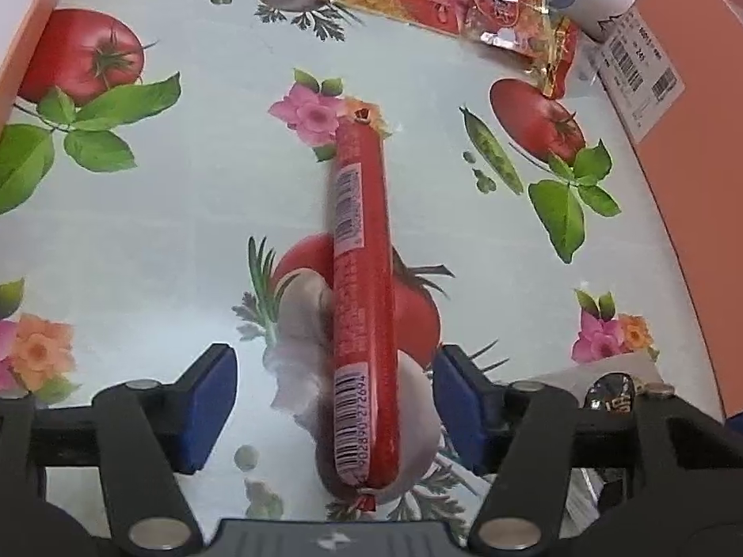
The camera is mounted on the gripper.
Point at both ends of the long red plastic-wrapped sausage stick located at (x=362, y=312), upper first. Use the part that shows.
(x=356, y=112) and (x=367, y=510)

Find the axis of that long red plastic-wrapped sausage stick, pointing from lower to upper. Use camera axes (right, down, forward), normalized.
[-0.03, -0.86, 0.52]

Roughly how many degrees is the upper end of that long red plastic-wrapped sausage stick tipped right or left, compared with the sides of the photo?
2° left

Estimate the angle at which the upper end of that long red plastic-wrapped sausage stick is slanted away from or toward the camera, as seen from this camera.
32° away

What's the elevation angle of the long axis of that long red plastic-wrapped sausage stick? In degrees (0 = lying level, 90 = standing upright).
1°

